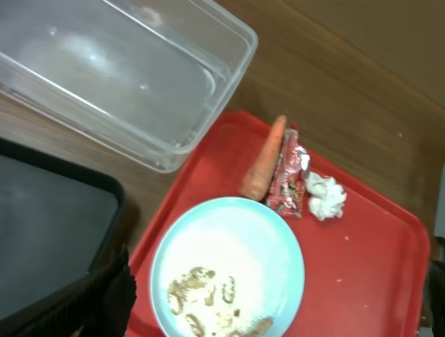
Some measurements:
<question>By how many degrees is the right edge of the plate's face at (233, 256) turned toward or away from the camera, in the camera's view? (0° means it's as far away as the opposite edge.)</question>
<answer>16 degrees away.</answer>
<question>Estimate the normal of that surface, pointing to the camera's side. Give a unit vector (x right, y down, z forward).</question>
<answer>(0.25, -0.25, -0.93)</answer>
